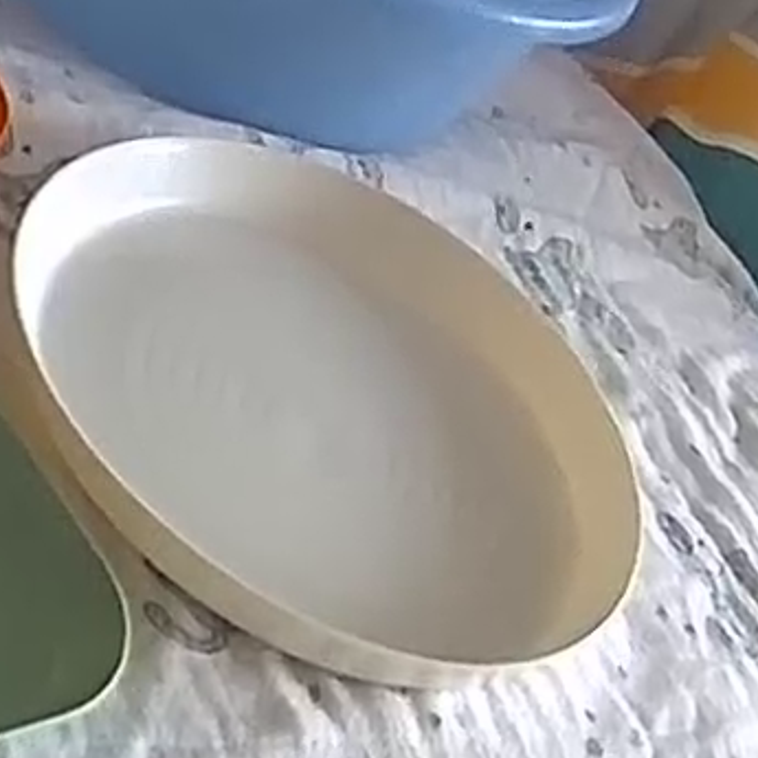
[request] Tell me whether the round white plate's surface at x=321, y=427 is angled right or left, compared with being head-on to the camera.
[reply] right
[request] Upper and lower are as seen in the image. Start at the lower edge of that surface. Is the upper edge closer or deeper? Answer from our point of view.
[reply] deeper
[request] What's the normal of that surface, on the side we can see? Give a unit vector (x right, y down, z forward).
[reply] [0.44, -0.71, -0.55]
